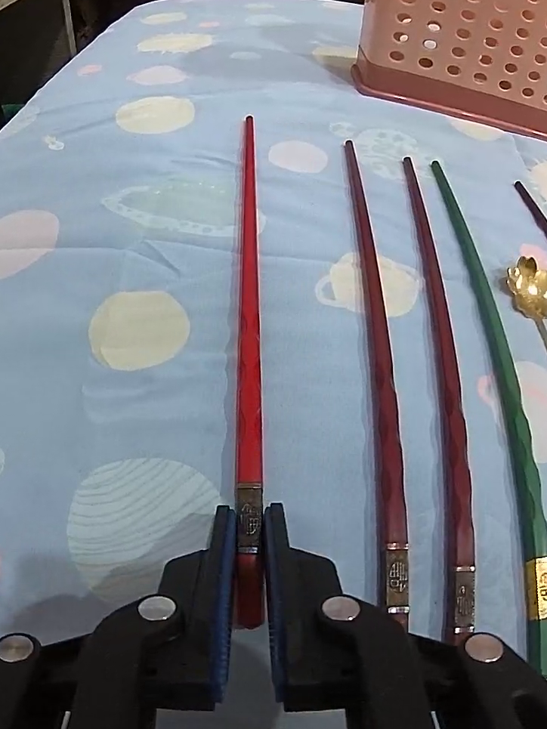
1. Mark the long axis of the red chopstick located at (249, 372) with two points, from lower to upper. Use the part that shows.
(249, 628) and (249, 117)
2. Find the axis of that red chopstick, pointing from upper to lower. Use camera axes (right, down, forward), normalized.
[0.03, 0.84, -0.54]
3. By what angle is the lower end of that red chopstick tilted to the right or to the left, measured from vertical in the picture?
0 degrees
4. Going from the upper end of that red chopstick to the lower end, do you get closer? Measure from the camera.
Yep
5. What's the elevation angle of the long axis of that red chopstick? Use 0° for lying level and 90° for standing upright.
1 degree
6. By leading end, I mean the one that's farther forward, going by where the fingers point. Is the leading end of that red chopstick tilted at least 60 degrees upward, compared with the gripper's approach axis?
Nope
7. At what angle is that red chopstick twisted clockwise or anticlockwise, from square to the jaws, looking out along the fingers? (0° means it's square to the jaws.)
0 degrees
